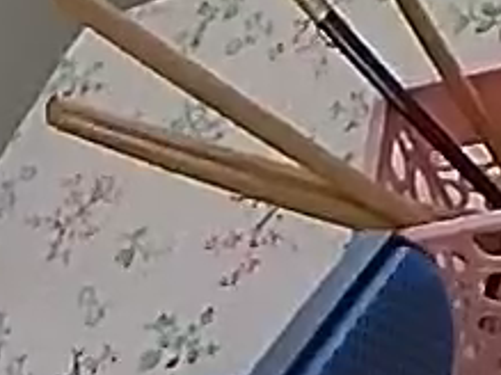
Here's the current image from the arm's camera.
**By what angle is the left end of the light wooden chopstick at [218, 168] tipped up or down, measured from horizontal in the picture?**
Up by 18°.

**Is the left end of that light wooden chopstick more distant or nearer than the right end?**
Nearer.

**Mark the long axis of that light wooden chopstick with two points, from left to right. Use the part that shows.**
[45, 107] and [395, 223]

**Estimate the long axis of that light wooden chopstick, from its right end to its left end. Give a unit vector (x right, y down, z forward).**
x=-0.77, y=-0.21, z=-0.60

